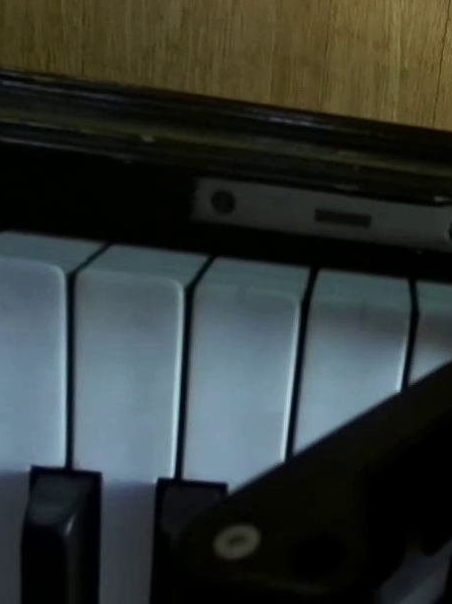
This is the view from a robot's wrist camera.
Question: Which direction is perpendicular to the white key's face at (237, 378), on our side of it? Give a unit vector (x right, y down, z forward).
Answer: x=-0.19, y=0.35, z=-0.92

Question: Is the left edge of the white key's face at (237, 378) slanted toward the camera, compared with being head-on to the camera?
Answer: nope

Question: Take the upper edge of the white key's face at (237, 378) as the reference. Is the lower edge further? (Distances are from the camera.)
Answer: yep

